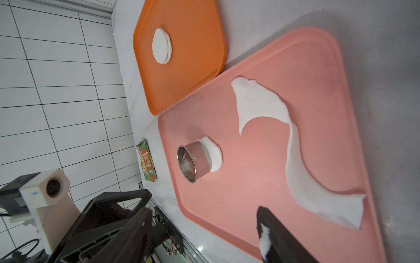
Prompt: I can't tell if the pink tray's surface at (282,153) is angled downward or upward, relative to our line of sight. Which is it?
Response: Downward.

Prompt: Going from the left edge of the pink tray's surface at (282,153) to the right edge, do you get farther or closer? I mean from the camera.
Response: Closer.

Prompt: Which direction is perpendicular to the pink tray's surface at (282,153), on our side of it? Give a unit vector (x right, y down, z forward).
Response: [-0.73, 0.21, -0.65]

